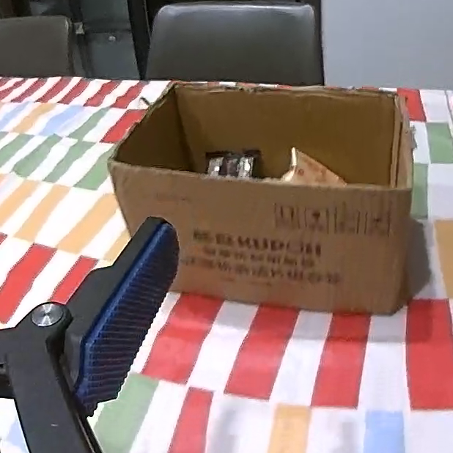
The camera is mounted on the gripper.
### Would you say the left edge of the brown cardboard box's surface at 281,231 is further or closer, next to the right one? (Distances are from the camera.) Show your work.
Normal (right, down, forward): (-0.29, 0.69, -0.66)
Result: further

